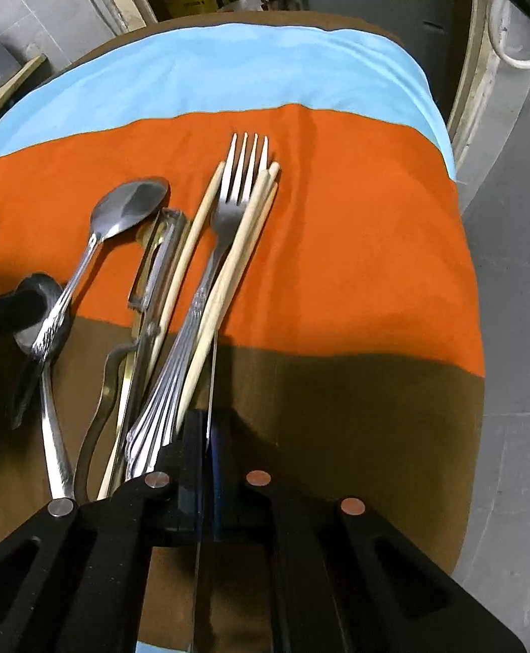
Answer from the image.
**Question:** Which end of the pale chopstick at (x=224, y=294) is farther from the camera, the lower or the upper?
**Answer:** the upper end

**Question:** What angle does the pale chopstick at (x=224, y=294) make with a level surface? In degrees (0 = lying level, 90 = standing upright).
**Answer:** 3 degrees

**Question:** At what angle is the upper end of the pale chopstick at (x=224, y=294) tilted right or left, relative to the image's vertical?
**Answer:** 21 degrees right

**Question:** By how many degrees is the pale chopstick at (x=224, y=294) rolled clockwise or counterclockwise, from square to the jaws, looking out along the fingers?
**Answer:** 23 degrees clockwise

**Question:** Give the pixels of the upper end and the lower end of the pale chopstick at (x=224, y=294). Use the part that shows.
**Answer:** (x=275, y=162) and (x=171, y=428)

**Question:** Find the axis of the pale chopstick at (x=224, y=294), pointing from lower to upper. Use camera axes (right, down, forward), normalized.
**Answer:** x=0.32, y=-0.91, z=0.28

